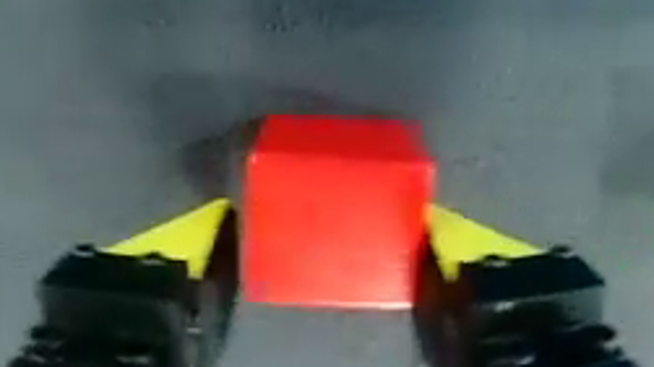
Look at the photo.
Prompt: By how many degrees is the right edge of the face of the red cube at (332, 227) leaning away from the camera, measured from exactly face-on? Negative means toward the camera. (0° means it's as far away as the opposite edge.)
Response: 1

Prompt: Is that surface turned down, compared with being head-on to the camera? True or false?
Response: True

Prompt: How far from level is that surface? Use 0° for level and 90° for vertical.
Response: 1°

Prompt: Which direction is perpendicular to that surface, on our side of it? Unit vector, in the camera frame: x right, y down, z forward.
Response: x=0.01, y=0.32, z=-0.95

